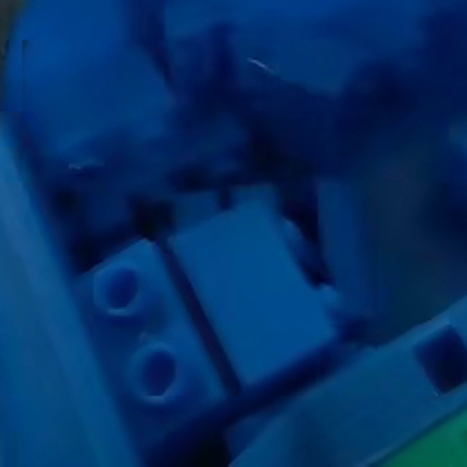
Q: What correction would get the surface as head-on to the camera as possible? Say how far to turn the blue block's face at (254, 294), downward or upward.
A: turn it downward by 34 degrees
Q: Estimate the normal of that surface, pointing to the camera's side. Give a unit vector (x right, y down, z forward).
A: (0.07, -0.60, -0.80)
